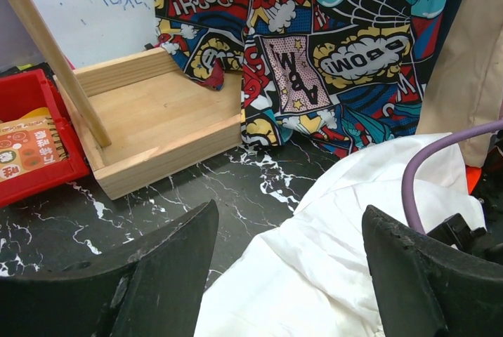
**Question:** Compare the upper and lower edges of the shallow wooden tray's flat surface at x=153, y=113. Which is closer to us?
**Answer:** lower

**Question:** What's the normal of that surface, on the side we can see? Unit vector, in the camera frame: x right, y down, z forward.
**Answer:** [0.01, -0.58, -0.81]

